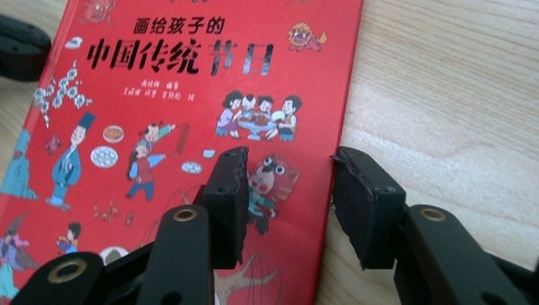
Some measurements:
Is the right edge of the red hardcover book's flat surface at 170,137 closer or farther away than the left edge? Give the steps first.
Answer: Normal (right, down, forward): x=-0.23, y=-0.20, z=-0.95
Result: closer
